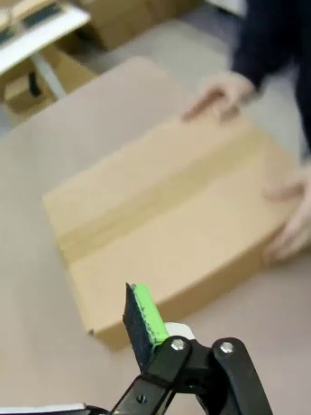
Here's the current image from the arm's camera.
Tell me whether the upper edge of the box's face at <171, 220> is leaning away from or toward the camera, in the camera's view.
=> Away
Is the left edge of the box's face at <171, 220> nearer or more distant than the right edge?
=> More distant
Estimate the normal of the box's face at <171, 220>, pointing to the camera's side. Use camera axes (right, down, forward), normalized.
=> (-0.19, -0.56, -0.81)
